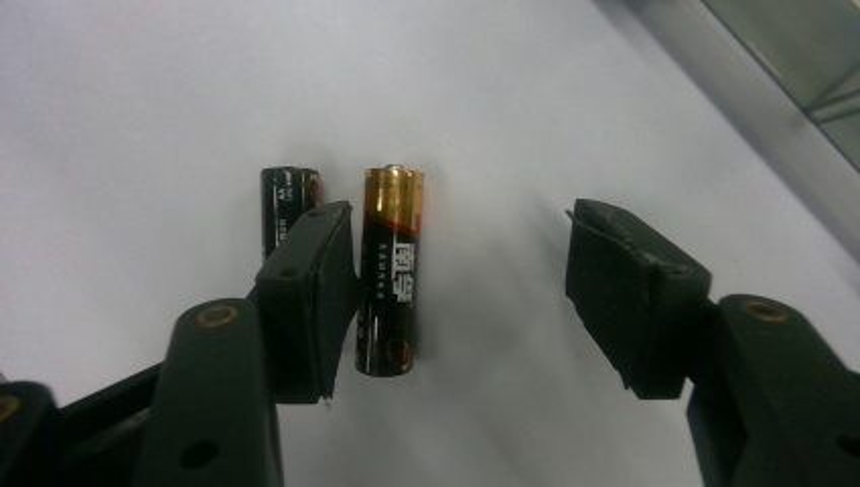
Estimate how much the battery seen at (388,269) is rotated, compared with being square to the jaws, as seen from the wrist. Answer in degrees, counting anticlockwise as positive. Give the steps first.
Ends: upper (396,165); lower (381,376)
Axis, lower to upper (right, down, forward): x=0.07, y=-1.00, z=-0.04
Fingers: x=-0.01, y=-0.31, z=0.95
Result: -4
